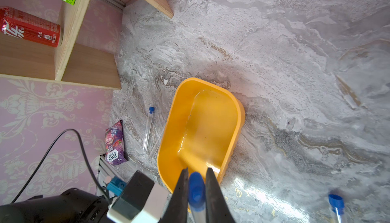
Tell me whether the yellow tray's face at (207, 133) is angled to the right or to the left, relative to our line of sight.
Left.
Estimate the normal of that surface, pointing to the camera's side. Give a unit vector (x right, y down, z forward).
x=-0.59, y=0.01, z=-0.80
